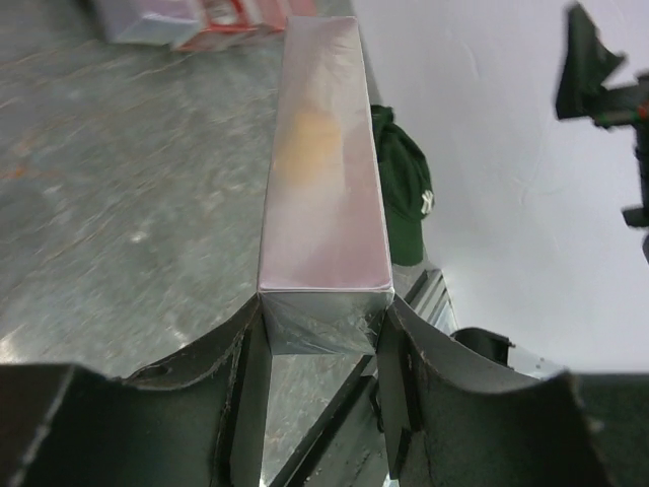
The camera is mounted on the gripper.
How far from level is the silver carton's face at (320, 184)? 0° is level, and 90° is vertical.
56 degrees.

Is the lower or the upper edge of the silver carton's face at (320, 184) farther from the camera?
Upper.

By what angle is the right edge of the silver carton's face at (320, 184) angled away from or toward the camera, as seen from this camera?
Away by 2 degrees.

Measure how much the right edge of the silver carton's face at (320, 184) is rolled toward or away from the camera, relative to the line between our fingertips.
Away by 2 degrees.

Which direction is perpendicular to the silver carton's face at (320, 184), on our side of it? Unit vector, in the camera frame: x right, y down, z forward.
(0.02, -0.59, -0.81)

